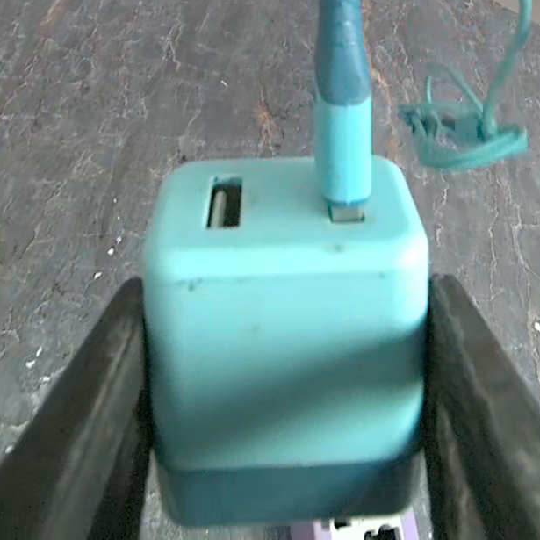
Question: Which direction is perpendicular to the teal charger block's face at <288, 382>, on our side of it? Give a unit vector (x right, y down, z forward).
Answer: (-0.01, 0.56, -0.83)

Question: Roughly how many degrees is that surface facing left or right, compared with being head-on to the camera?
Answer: Right by 2 degrees.

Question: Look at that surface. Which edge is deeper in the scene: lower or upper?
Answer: Lower.

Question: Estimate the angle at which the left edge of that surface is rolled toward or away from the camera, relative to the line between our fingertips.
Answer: Toward by 1 degree.

